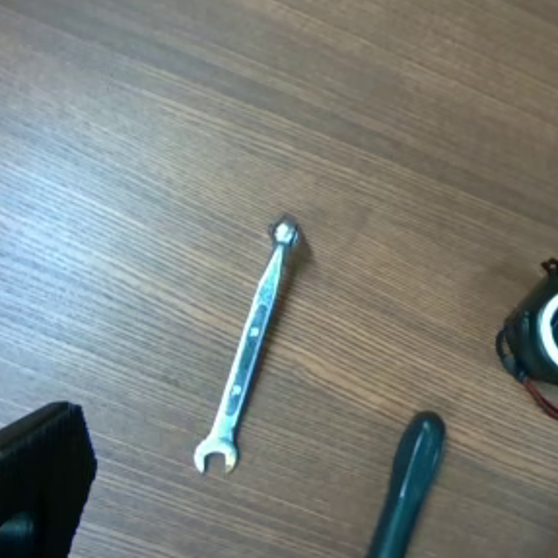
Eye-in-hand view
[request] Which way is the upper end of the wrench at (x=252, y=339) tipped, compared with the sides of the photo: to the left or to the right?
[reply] right
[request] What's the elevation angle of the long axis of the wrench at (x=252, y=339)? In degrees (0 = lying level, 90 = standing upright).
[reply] 0°
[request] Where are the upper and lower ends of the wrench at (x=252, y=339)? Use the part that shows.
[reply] (x=291, y=216) and (x=209, y=475)
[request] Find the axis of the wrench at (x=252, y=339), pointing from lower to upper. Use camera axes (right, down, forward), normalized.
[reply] (0.28, -0.94, 0.18)
